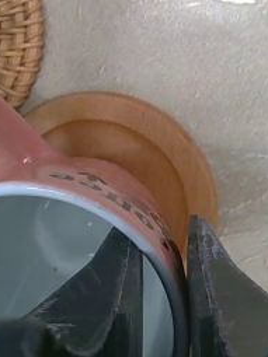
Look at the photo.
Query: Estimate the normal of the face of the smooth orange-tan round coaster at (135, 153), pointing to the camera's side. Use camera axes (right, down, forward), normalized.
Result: x=-0.18, y=0.19, z=-0.97
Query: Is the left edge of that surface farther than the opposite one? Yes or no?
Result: Yes.
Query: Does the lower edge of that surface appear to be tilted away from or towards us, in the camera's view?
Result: Away.
